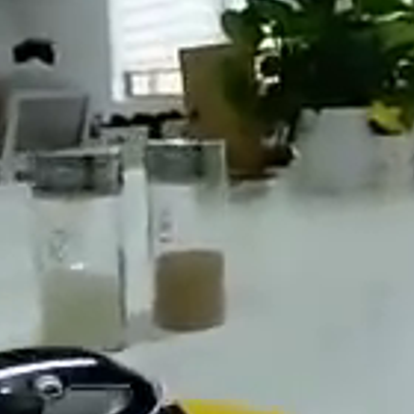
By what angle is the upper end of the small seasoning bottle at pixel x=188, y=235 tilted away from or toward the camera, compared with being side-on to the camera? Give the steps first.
Ends: upper x=186, y=140; lower x=187, y=329
Axis, lower to upper (right, down, forward): [-0.01, -0.99, -0.16]
Result: toward by 12°
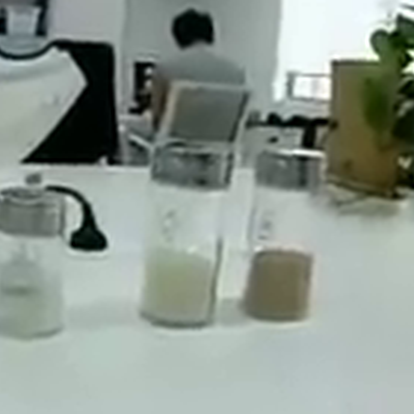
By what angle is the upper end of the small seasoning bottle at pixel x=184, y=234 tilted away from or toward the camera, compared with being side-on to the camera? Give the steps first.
Ends: upper x=189, y=143; lower x=178, y=325
Axis, lower to upper (right, down, forward): [0.06, -0.98, -0.18]
Result: toward by 13°
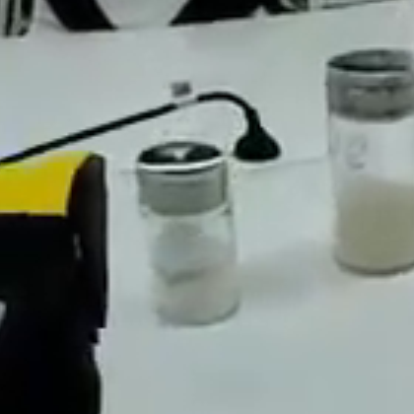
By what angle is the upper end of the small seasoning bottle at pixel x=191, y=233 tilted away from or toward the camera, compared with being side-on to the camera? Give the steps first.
Ends: upper x=181, y=142; lower x=204, y=324
Axis, lower to upper (right, down, forward): [-0.08, -0.91, -0.40]
Result: toward by 27°
